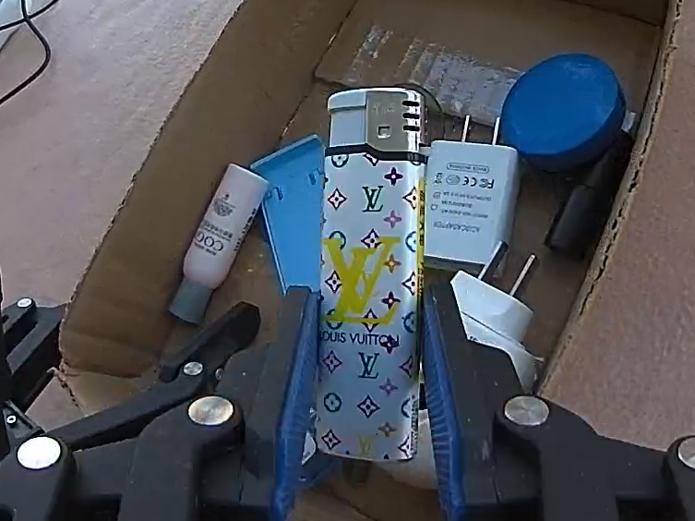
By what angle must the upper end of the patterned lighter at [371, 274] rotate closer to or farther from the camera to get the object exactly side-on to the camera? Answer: 0 degrees
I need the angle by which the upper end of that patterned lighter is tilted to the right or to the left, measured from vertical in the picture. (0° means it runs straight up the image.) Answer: 3 degrees right
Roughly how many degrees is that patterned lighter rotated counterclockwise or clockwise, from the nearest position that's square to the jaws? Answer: 3 degrees CW
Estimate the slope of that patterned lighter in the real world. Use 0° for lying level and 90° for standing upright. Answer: 13 degrees
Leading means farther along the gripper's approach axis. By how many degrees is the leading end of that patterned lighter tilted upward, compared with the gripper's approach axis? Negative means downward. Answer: 63
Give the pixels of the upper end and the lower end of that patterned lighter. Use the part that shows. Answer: [379, 88] and [362, 460]
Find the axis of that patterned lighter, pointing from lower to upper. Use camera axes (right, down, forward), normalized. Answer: [0.05, -1.00, 0.02]
